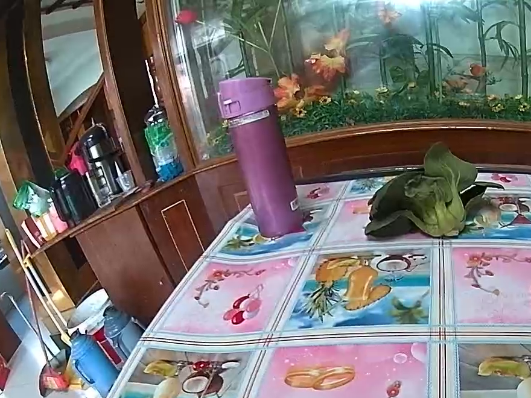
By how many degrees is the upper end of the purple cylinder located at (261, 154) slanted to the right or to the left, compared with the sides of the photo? 16° left
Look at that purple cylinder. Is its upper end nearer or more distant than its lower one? Nearer
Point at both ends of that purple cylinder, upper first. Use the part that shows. (239, 74) and (286, 235)
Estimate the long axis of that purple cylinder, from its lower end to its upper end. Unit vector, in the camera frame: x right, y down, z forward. (-0.32, -0.90, -0.29)
